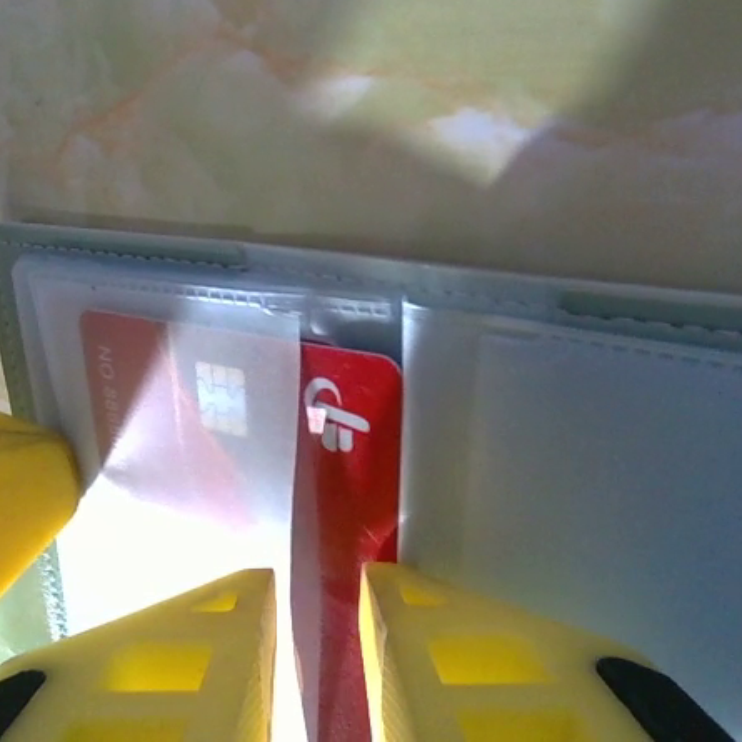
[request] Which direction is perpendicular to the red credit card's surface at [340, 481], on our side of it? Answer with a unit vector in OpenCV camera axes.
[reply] [-0.45, 0.34, -0.82]
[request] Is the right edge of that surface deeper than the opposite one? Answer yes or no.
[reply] no
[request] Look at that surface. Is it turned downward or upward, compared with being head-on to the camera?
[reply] down
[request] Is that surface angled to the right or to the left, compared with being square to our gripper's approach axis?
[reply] left
